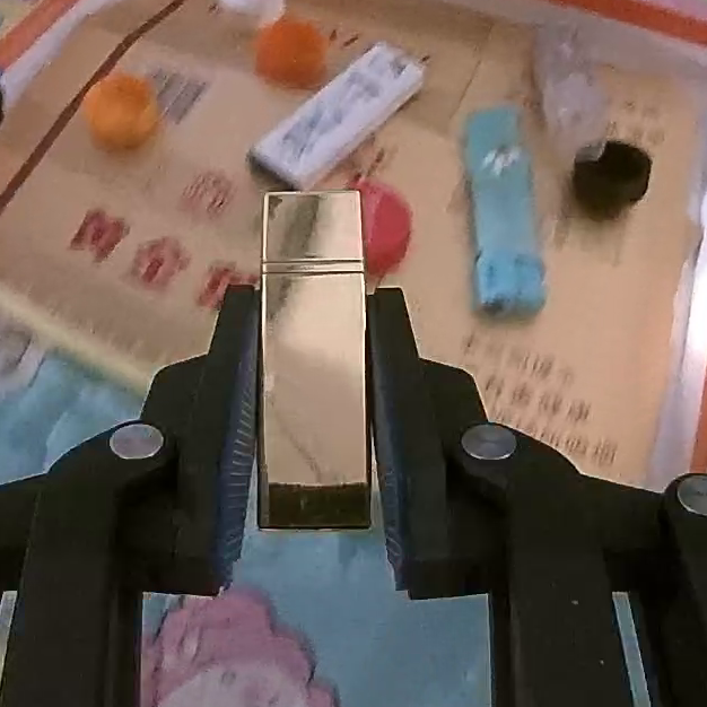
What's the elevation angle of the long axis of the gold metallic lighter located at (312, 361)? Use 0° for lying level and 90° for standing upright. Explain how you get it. Ends: lower (316, 529); upper (308, 191)
Axis, upper to lower (right, down, forward): (0.04, 0.97, -0.25)
Up: (0.01, -0.42, -0.91)
Result: 11 deg.
